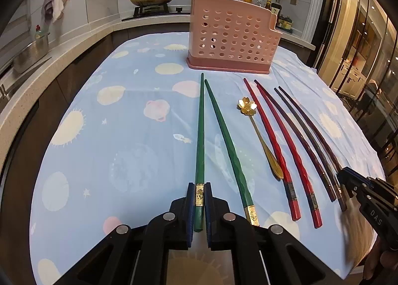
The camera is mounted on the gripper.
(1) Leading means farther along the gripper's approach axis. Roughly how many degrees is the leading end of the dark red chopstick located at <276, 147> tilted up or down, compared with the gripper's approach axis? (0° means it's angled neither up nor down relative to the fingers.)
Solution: up by 39°
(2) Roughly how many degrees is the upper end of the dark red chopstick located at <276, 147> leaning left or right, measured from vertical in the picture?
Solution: left by 21°
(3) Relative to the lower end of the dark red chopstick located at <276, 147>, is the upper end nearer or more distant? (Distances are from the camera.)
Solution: more distant
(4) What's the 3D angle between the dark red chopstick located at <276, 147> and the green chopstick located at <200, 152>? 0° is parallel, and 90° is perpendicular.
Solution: 4°
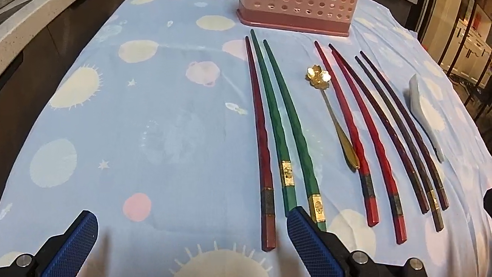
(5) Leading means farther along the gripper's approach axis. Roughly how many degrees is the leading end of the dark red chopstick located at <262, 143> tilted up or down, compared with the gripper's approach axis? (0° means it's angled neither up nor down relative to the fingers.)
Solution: up by 38°
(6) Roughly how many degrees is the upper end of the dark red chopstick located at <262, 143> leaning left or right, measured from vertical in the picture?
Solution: left by 6°
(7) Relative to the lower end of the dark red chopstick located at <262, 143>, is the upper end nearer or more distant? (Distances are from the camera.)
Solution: more distant
